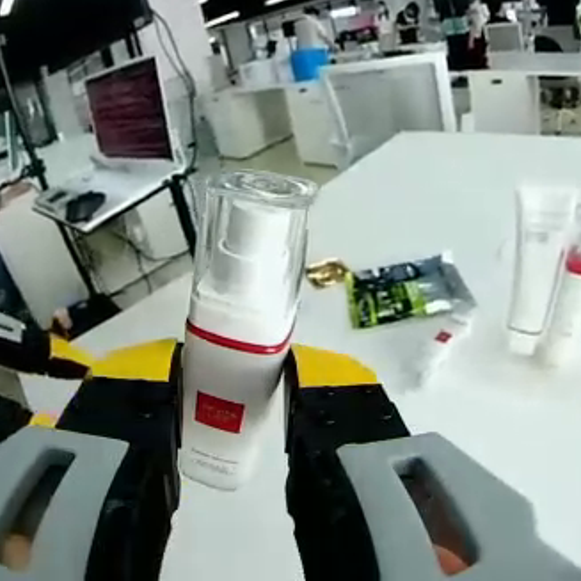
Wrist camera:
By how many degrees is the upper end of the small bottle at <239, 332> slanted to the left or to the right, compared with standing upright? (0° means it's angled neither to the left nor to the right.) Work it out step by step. Ends: upper <264, 172>; lower <211, 487>
Axis, lower to upper (right, down, forward): x=0.17, y=-0.88, z=-0.45
Up: x=-0.17, y=-0.79, z=-0.59
Result: to the right by 22°
